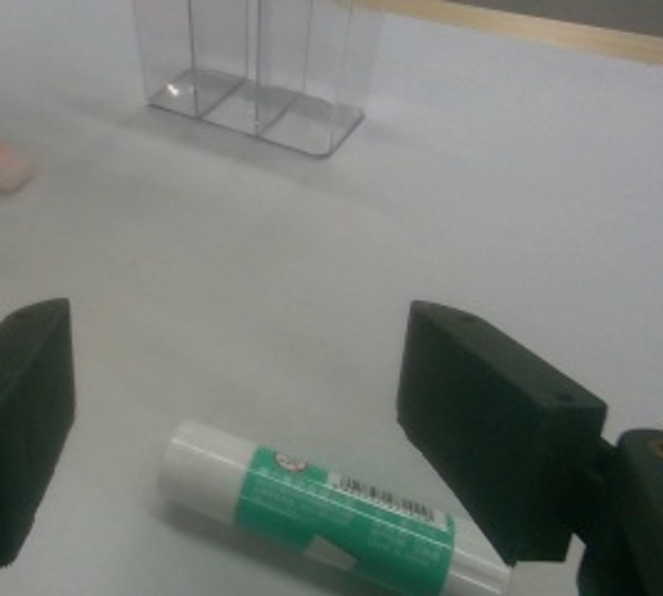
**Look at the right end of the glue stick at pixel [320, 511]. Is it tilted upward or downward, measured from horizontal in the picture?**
down

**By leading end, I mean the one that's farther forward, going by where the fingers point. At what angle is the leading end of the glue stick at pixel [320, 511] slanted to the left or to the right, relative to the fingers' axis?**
left by 68°

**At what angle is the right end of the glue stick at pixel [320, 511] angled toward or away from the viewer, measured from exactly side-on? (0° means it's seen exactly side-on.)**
0°

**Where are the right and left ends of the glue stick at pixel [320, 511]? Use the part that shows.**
[509, 576] and [164, 458]

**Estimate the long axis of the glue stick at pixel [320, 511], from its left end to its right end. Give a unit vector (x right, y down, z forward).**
(0.97, 0.22, -0.07)

